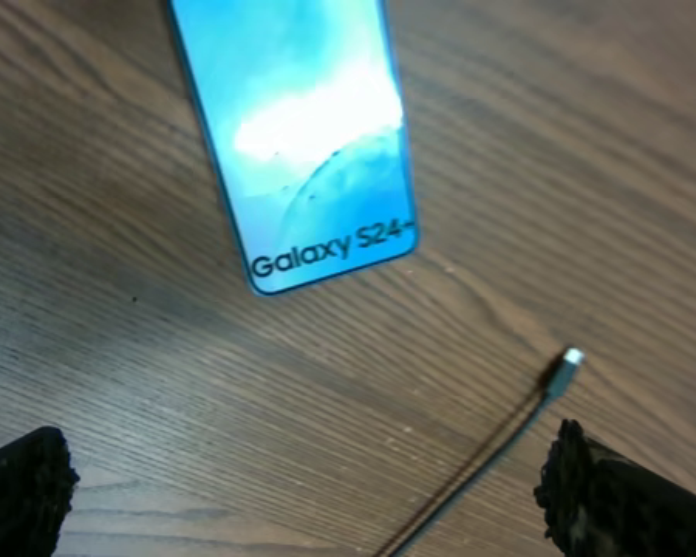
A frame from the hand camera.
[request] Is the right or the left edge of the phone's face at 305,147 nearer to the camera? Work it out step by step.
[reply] Normal (right, down, forward): x=0.26, y=0.34, z=-0.90
Result: Left.
